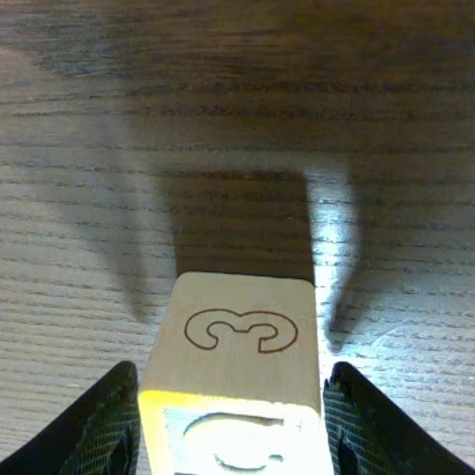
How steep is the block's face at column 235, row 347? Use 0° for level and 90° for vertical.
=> 87 deg.
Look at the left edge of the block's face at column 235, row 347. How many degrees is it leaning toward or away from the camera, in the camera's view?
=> 0 deg.
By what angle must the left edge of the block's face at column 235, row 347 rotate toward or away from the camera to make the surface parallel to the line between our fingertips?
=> Turn it 1 deg toward the camera.
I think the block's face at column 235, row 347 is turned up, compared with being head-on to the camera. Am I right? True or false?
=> True.
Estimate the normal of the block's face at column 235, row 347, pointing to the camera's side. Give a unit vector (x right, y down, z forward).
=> [0.00, -0.81, -0.59]
